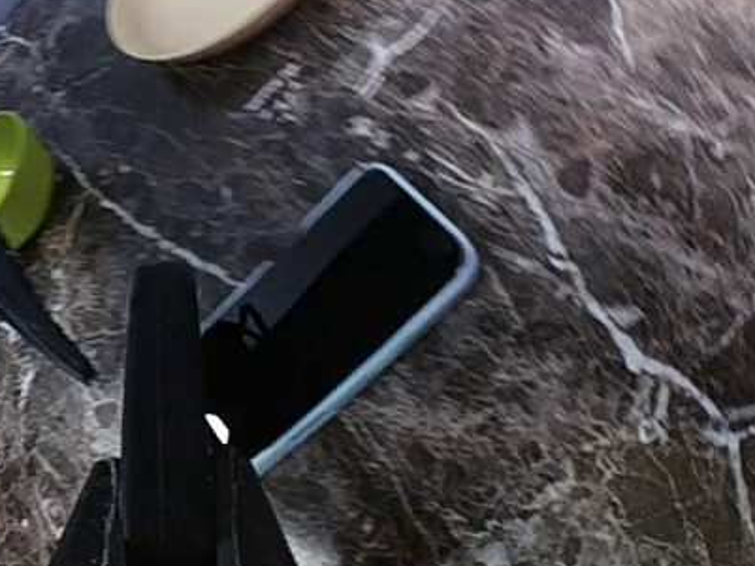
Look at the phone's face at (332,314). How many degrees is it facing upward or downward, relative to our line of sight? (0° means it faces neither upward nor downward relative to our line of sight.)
Up by 19°.
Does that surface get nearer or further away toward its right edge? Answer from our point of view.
Nearer.
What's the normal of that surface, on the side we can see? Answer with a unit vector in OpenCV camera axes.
(-0.42, -0.31, -0.85)
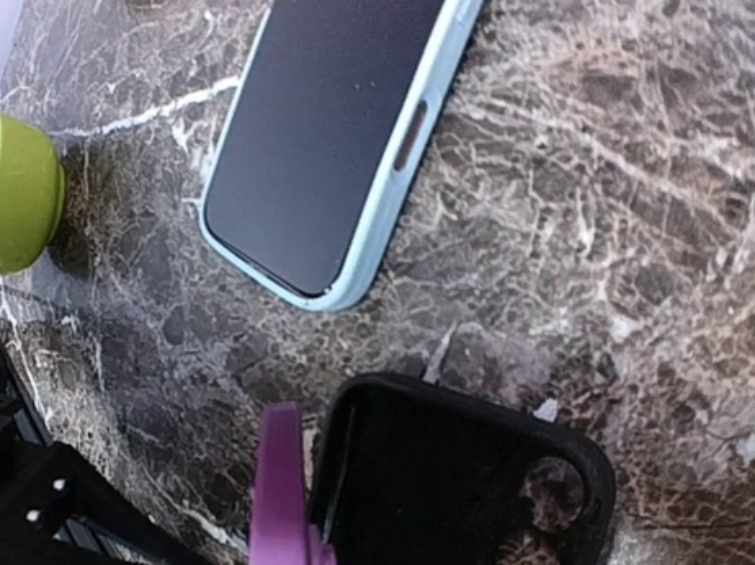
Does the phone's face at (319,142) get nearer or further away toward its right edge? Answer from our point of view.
Nearer.
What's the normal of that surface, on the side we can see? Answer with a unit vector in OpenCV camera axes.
(-0.62, -0.09, -0.78)
